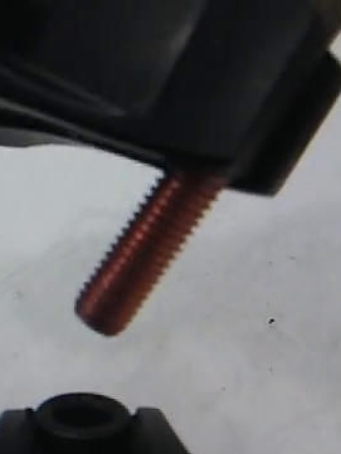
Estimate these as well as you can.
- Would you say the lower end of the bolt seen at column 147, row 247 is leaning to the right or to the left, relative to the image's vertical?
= left
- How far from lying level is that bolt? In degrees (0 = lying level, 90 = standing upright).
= 30°
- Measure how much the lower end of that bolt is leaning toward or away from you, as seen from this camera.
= away by 8°
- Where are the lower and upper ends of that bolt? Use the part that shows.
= column 93, row 329 and column 203, row 163
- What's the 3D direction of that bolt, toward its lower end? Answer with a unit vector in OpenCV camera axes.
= x=-0.55, y=0.83, z=0.08
